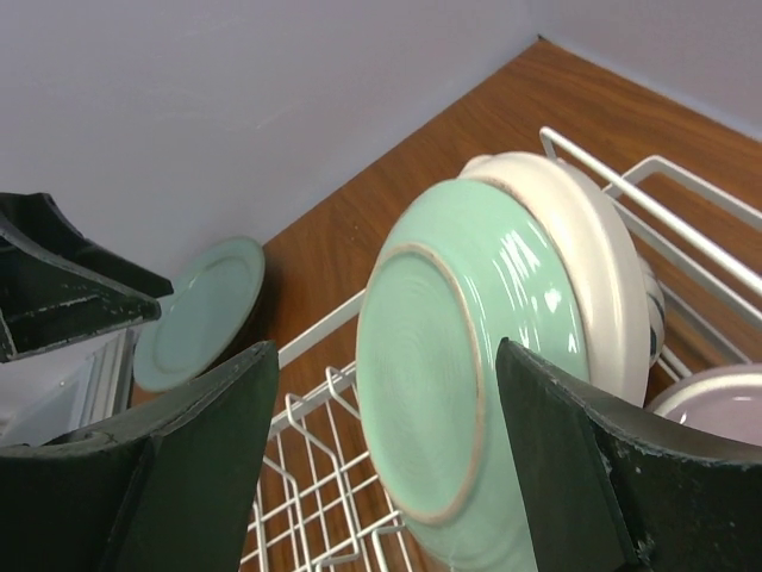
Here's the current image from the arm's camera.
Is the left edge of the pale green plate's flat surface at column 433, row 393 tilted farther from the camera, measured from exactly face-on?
Yes

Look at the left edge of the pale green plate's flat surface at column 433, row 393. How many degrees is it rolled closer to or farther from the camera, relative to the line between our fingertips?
64 deg farther

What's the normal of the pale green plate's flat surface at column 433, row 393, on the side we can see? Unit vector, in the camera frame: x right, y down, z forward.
(-0.90, -0.03, -0.42)

